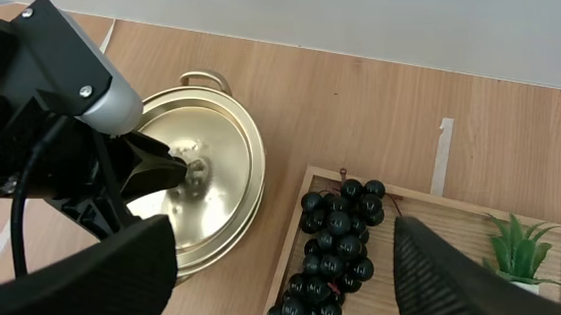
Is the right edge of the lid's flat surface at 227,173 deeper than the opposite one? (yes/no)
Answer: no
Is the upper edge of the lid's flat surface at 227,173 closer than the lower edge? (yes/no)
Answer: no
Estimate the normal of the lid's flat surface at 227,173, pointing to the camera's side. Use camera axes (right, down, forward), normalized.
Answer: x=-0.24, y=-0.30, z=-0.92
